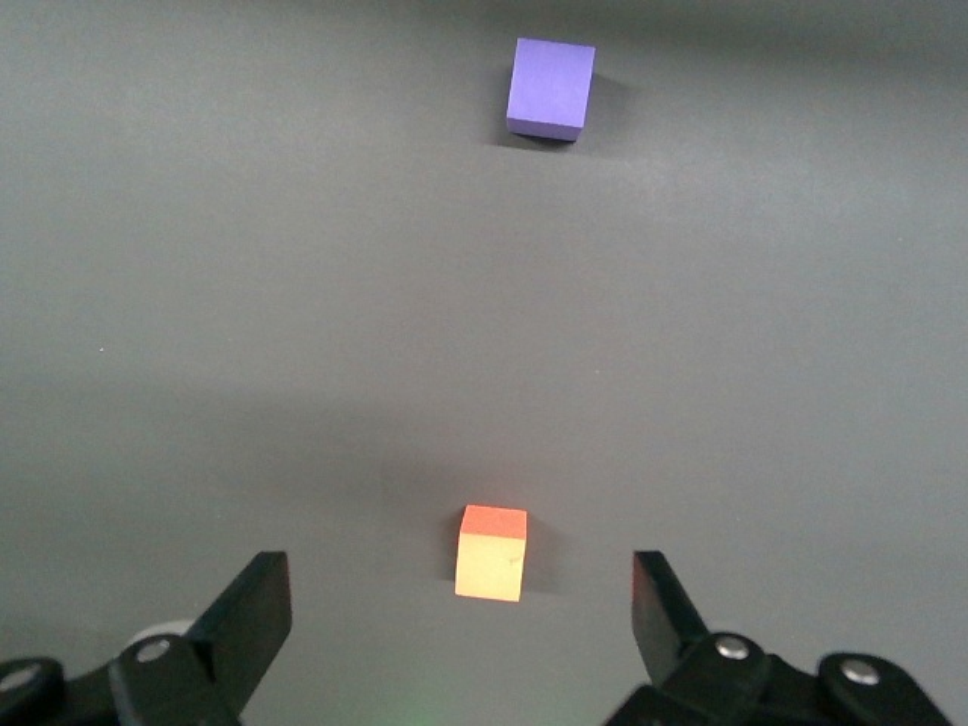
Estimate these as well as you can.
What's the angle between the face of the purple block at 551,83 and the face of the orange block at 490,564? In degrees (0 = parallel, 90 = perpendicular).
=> 5°
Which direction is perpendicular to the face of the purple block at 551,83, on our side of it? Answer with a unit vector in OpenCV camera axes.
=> x=-0.16, y=0.19, z=-0.97
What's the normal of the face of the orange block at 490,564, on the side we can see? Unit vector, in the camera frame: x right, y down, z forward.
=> x=-0.06, y=0.20, z=-0.98
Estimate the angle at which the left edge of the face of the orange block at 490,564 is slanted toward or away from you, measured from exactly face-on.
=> away by 4°
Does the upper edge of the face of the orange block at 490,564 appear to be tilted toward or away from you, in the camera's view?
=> toward
